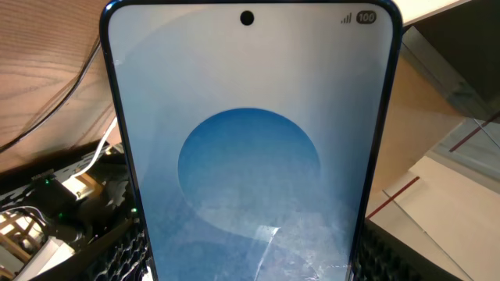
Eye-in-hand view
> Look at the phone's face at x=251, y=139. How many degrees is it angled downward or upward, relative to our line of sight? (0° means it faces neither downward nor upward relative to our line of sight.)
21° down
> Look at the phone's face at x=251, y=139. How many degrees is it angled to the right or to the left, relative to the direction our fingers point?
1° left
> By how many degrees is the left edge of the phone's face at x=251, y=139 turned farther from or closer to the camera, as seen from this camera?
1° farther
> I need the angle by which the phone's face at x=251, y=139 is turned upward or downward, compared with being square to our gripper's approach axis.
5° up
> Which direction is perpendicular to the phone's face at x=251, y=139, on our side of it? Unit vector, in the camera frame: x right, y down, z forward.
x=-0.03, y=0.36, z=-0.93
